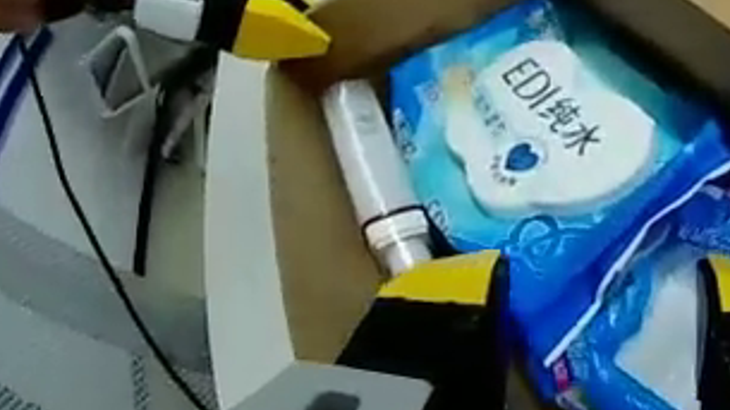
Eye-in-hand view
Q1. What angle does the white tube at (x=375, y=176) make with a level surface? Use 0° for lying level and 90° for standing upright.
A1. 10°

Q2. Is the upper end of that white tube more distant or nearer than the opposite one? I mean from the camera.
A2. More distant

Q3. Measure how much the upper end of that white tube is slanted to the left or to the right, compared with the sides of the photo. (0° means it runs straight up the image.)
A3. 21° left

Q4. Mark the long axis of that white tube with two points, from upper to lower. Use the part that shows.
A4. (x=343, y=81) and (x=413, y=268)

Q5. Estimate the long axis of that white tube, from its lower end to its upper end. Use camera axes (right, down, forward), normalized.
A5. (-0.27, -0.80, 0.53)

